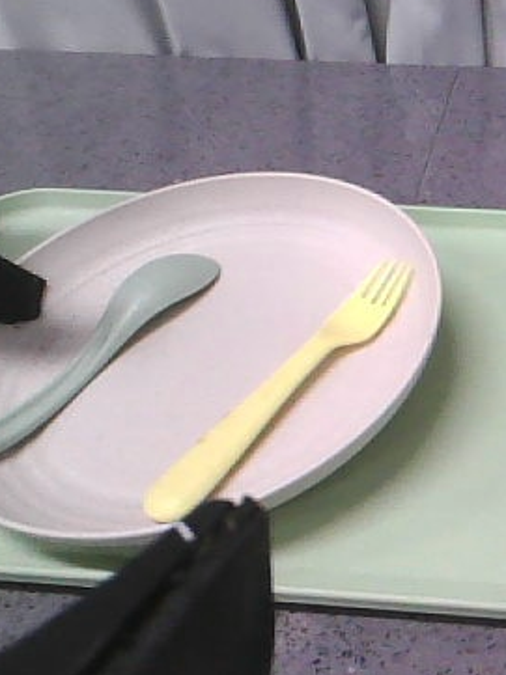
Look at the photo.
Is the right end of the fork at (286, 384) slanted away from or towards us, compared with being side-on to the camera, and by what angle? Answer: 31 deg away
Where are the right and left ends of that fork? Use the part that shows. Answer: (408, 264) and (151, 516)
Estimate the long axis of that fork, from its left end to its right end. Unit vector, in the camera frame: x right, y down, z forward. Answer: x=0.63, y=-0.58, z=0.51
